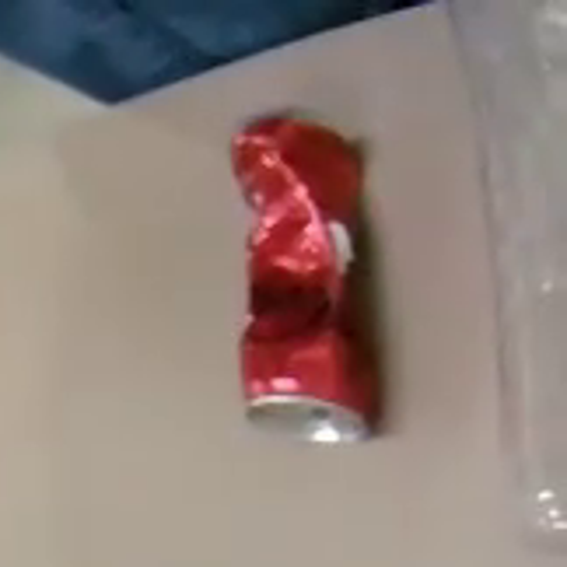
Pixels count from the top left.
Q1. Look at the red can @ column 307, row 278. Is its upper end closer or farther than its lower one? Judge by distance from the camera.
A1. Farther

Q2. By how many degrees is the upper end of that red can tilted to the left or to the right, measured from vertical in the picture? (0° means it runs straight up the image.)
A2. To the left by 2 degrees

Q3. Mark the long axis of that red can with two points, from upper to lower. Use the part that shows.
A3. column 296, row 117 and column 308, row 440

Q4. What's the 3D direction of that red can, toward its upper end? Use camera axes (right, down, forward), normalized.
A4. (0.03, -0.89, 0.45)

